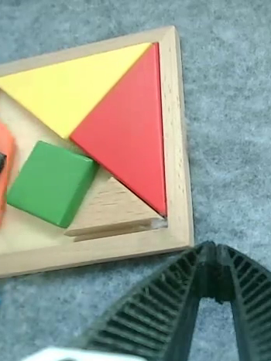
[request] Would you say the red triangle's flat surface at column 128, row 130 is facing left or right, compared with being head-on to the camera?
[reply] Left
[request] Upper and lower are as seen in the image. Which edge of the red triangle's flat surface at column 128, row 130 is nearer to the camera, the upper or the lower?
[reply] Lower
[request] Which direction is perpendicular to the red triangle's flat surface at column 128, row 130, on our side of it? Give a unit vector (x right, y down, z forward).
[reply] x=-0.42, y=-0.32, z=-0.85
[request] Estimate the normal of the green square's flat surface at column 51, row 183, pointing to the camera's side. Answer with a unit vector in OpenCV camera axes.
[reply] x=-0.44, y=-0.30, z=-0.85
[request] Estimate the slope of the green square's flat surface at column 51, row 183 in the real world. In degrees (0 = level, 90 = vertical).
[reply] 1 deg
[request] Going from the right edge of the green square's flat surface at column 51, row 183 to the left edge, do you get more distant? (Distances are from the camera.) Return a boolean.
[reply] True
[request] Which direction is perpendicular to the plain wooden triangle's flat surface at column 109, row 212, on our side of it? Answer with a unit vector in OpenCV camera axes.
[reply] x=-0.45, y=-0.30, z=-0.84
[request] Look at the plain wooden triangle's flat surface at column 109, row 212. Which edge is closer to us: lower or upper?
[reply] Lower
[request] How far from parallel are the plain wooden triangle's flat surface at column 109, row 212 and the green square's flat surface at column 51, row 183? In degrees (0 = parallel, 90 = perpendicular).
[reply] 1 deg
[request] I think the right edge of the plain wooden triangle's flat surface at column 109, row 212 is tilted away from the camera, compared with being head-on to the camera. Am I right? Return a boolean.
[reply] False
